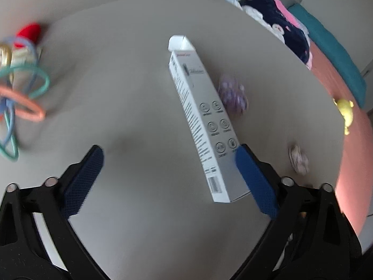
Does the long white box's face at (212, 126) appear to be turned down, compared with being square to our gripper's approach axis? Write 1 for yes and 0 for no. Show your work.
Normal (right, down, forward): (0.24, -0.29, -0.93)
Fingers: (-0.10, -0.45, 0.88)
Result: 0

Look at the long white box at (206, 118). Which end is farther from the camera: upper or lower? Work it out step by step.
Ends: lower (232, 202); upper (174, 35)
Axis, upper to lower (right, down, forward): (0.27, 0.94, -0.21)
Result: The upper end.

